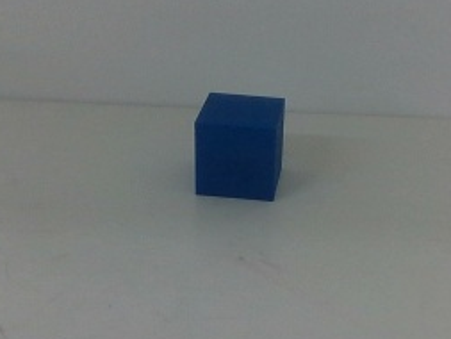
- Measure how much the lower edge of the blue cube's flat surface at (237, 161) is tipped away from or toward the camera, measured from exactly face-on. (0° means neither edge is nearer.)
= away by 36 degrees
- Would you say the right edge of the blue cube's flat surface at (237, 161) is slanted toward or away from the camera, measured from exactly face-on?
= toward
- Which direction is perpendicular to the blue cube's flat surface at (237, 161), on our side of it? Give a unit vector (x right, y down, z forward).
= (-0.18, 0.58, -0.79)
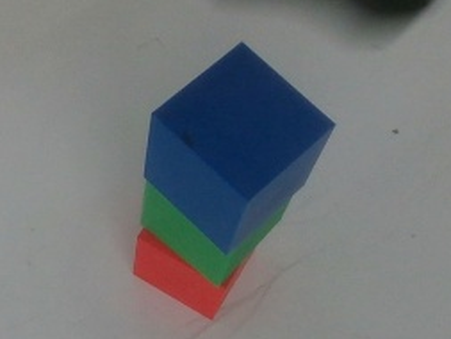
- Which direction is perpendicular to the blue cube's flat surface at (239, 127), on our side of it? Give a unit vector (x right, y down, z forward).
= (0.15, -0.40, -0.90)
